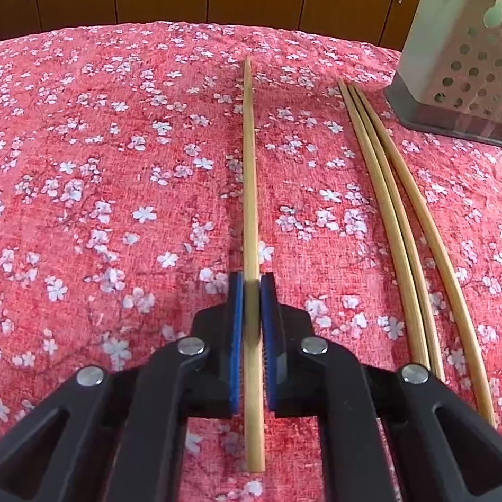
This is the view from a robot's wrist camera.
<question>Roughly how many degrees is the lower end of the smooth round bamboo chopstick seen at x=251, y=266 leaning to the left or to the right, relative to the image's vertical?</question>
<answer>1° to the right.</answer>
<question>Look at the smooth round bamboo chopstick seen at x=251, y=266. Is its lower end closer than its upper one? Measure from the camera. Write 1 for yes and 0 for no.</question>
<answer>1</answer>
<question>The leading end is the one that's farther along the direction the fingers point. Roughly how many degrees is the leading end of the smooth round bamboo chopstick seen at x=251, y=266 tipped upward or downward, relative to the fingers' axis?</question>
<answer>36° upward.</answer>
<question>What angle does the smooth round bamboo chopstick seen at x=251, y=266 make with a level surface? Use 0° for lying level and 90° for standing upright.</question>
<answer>1°.</answer>
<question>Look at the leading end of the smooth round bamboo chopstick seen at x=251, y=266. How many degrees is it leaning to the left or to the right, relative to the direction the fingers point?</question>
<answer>1° to the left.</answer>
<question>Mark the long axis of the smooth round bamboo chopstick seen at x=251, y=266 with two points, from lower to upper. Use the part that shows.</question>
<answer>x=254, y=472 and x=247, y=57</answer>
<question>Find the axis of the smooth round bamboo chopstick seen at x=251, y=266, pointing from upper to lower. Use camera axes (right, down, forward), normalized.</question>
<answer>x=0.02, y=0.86, z=-0.51</answer>
